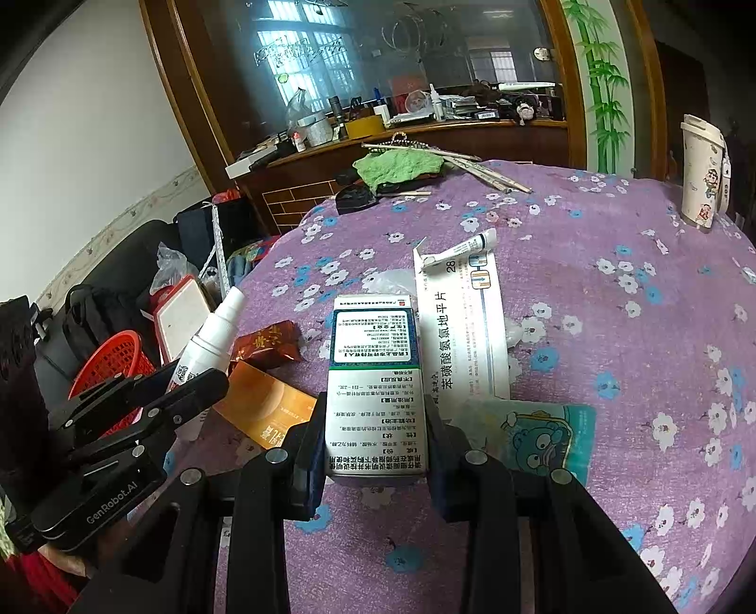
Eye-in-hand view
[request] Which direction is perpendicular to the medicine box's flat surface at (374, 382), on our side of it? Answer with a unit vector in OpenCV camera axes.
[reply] (0.00, -0.62, -0.78)
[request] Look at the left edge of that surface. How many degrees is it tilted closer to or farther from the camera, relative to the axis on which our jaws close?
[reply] 1° farther from the camera.
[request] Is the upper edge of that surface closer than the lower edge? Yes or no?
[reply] No.
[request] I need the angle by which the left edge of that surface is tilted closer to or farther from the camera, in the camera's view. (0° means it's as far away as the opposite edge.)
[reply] 1° farther from the camera.
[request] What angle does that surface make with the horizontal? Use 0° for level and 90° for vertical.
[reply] 17°.
